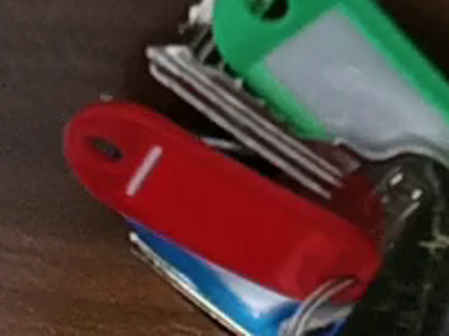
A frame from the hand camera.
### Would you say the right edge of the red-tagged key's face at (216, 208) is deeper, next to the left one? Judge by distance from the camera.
No.

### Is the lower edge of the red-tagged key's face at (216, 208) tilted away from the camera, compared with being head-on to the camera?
Yes.

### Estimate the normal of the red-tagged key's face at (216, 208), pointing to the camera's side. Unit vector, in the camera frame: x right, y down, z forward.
[-0.34, 0.52, -0.79]

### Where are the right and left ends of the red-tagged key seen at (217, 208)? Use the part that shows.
(371, 282) and (70, 121)

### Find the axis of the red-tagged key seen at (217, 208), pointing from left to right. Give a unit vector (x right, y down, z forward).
[0.88, 0.46, -0.08]

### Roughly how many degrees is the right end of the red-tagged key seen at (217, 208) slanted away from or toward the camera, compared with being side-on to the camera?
4° toward the camera.

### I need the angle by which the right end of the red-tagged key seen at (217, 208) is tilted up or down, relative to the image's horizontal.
28° down.

